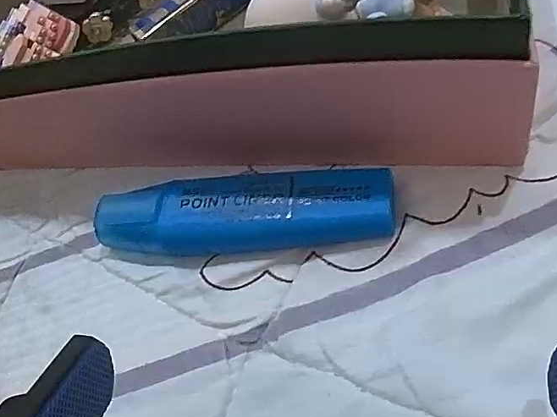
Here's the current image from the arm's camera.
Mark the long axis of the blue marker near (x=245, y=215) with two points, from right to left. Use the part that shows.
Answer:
(x=397, y=201) and (x=94, y=228)
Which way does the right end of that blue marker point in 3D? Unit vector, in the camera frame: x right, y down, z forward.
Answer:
[0.96, -0.09, -0.27]
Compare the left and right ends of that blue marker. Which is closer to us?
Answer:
right
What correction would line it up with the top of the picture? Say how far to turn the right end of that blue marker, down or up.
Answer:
turn it down by 5 deg
